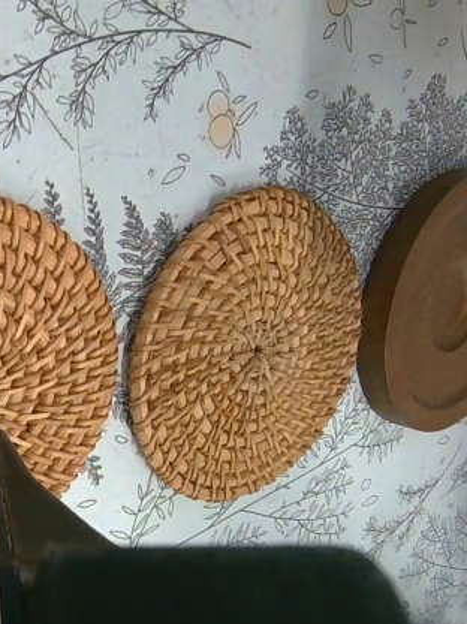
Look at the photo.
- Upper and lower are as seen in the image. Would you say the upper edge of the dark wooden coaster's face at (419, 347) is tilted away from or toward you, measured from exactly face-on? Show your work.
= Normal (right, down, forward): (0.79, 0.08, -0.60)
Result: toward
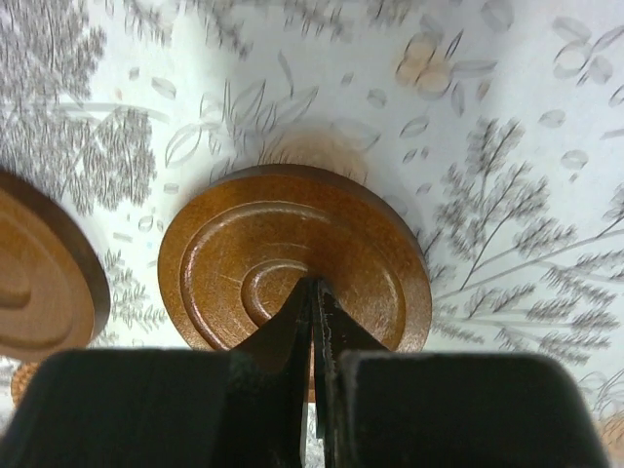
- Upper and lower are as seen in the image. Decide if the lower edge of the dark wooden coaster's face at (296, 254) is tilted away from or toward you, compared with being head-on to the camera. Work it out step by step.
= Normal (right, down, forward): (-0.21, 0.43, -0.88)
Result: away
